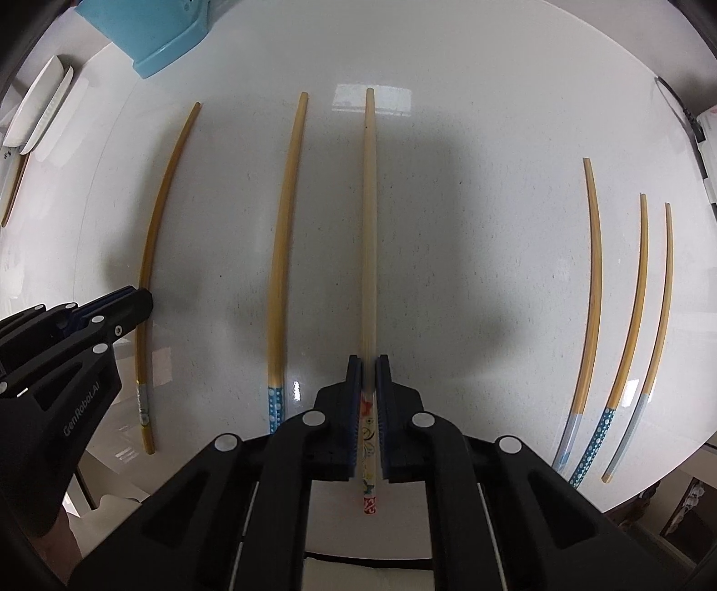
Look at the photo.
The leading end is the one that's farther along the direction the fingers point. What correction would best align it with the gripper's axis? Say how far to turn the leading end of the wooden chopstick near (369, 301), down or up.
turn it down by 73°
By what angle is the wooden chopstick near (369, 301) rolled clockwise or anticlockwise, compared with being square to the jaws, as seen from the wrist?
0°
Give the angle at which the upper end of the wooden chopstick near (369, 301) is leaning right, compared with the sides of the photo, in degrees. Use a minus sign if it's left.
0
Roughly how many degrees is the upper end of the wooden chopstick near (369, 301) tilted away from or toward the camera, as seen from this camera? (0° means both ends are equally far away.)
away by 2°
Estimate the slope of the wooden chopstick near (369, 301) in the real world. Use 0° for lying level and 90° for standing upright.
2°
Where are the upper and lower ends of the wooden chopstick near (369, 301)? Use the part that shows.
(370, 88) and (368, 514)
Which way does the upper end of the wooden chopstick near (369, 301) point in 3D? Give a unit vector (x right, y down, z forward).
(0.00, -1.00, 0.04)
